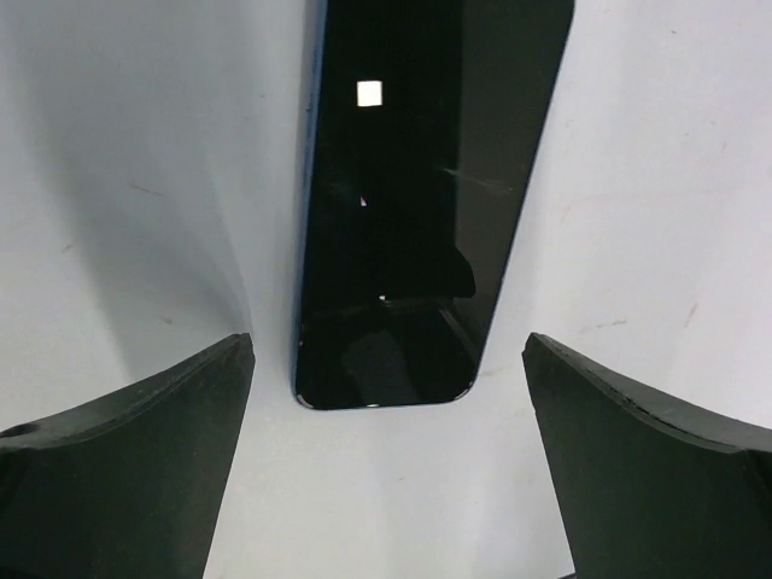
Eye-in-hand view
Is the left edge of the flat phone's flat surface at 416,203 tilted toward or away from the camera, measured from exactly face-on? toward the camera
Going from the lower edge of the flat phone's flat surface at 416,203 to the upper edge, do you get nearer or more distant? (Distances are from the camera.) nearer
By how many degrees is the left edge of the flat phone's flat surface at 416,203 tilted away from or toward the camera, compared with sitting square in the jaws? toward the camera by 15 deg
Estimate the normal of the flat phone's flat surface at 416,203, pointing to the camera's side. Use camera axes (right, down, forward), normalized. [0.25, 0.41, -0.88]
